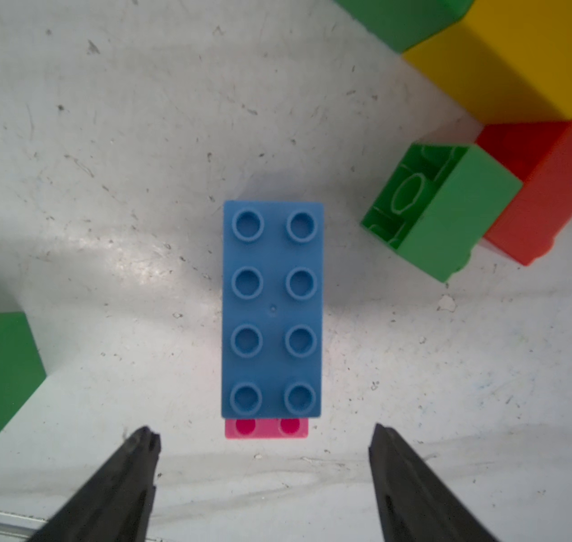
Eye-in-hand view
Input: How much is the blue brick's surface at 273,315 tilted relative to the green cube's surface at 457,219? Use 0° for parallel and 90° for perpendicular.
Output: 18°
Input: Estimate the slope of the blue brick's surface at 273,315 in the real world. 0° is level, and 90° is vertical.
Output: 18°
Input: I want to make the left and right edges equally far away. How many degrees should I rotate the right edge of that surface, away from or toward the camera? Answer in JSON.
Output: {"turn": "toward", "degrees": 5}
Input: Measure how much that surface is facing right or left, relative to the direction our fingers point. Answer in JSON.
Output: {"direction": "right", "degrees": 4}
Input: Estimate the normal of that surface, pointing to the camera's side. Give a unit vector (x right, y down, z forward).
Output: [0.12, 0.07, -0.99]
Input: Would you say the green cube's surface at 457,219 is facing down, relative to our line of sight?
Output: yes
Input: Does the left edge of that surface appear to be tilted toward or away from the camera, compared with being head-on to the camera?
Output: toward
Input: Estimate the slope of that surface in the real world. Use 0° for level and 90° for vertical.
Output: 2°
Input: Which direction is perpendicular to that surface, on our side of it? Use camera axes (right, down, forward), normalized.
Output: [0.07, 0.37, -0.93]
